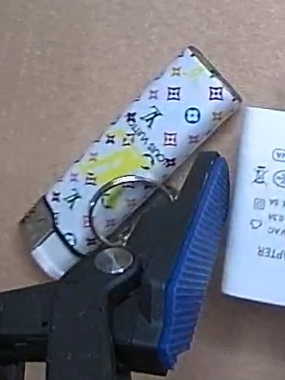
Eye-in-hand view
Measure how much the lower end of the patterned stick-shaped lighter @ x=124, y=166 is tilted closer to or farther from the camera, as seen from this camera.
20° farther

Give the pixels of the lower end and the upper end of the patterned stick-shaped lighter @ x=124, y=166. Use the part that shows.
x=34, y=260 and x=218, y=71

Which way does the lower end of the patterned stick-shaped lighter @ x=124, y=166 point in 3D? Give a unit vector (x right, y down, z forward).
x=-0.67, y=0.67, z=0.33

